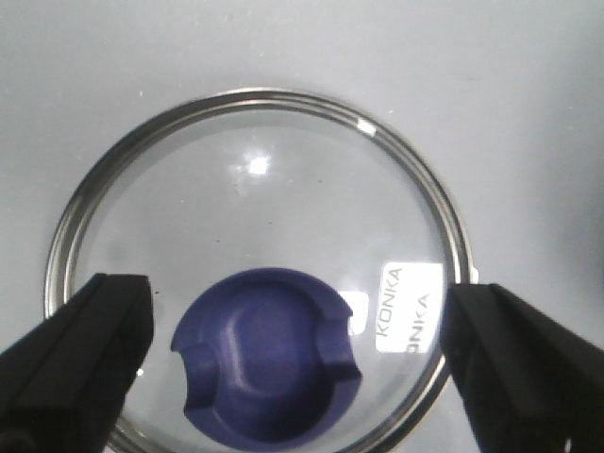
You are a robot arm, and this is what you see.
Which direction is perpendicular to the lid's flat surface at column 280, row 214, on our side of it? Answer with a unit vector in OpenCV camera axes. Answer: x=0.11, y=0.22, z=-0.97
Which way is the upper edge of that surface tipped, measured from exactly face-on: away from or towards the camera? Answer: towards
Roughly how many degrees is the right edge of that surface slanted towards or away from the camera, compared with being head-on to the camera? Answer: away by 4 degrees
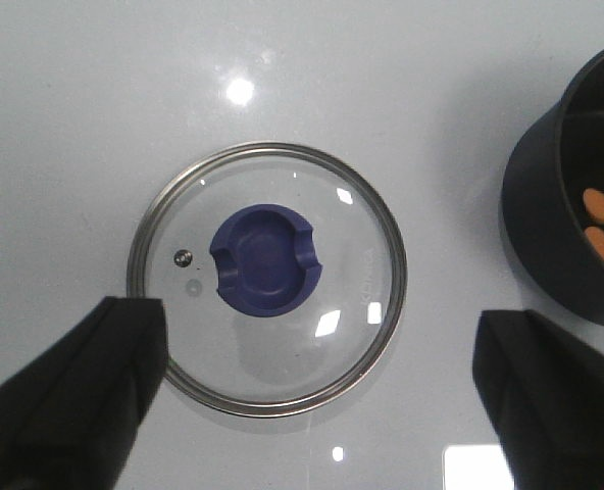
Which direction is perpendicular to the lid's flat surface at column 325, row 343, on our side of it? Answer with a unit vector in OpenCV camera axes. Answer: x=0.03, y=-0.19, z=-0.98
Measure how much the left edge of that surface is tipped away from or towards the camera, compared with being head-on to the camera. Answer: towards by 4 degrees
